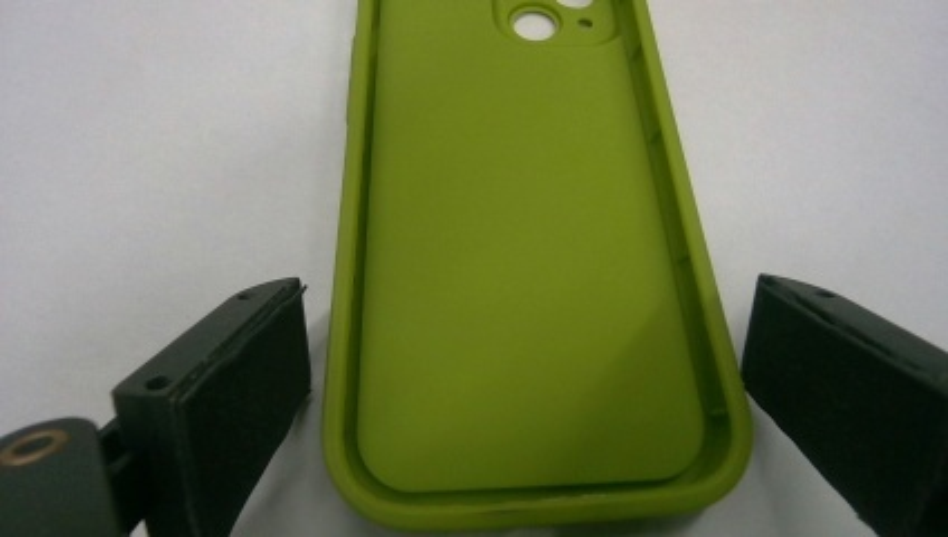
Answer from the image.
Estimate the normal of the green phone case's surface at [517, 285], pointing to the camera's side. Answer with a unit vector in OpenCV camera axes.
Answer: [0.02, -0.39, -0.92]
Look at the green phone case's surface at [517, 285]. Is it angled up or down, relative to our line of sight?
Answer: Up
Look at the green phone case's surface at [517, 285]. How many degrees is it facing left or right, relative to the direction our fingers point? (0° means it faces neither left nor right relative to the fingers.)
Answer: 1° right
